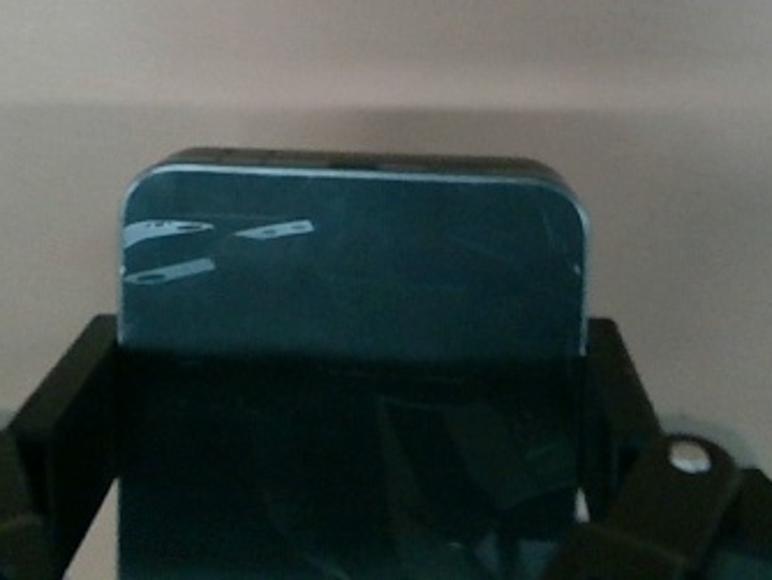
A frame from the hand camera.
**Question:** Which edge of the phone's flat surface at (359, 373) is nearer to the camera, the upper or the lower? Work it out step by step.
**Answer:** Normal (right, down, forward): [-0.07, 0.30, -0.95]
Result: the upper edge

